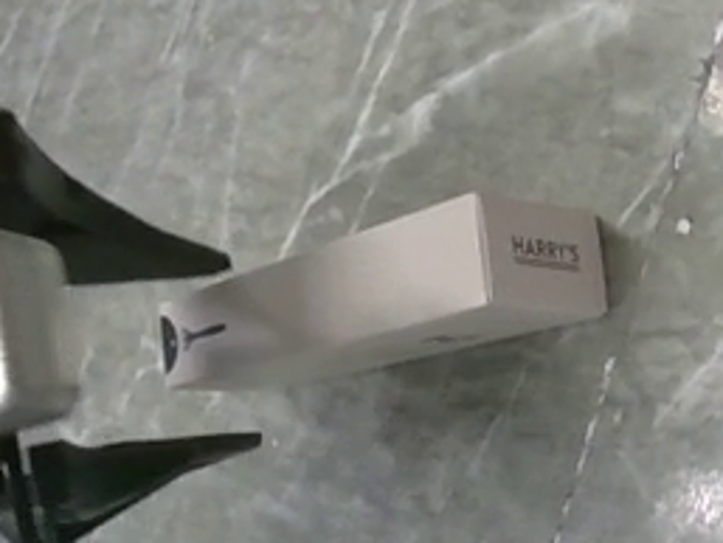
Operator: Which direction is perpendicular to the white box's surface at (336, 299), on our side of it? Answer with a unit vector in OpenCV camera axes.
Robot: (-0.74, -0.05, -0.67)
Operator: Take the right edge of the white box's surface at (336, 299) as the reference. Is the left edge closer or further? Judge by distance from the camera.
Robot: further
